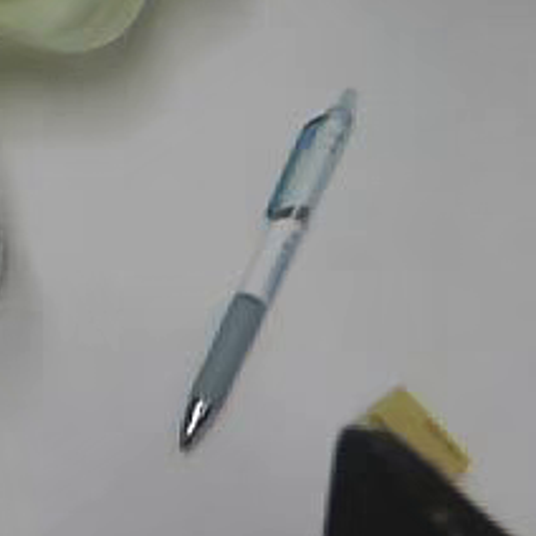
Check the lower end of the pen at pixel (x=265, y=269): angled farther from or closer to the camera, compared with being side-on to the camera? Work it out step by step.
Ends: lower (x=184, y=449); upper (x=346, y=88)
Axis, upper to lower (right, down, forward): (-0.37, 0.84, -0.40)
Result: closer
